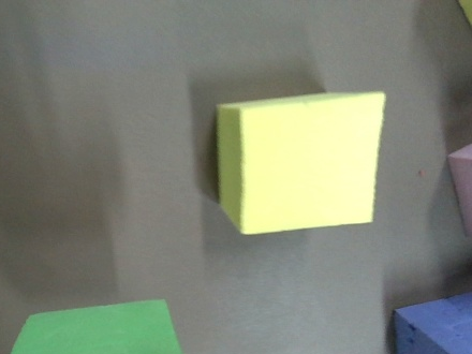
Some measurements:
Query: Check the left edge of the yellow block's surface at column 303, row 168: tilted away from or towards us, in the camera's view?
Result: Towards
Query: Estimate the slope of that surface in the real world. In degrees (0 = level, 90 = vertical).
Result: 1°
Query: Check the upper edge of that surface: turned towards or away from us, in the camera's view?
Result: Towards
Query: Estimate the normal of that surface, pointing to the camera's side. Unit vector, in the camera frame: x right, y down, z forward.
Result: [0.24, 0.16, -0.96]
